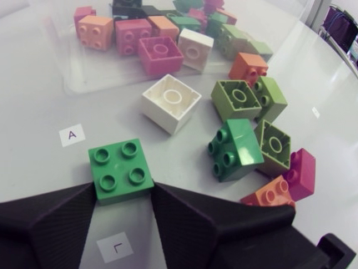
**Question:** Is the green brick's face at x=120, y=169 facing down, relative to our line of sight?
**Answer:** No

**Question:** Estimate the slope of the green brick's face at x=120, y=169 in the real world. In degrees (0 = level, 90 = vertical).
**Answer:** 3 degrees

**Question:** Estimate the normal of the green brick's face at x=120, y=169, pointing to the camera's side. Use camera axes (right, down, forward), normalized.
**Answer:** [0.26, -0.47, -0.84]

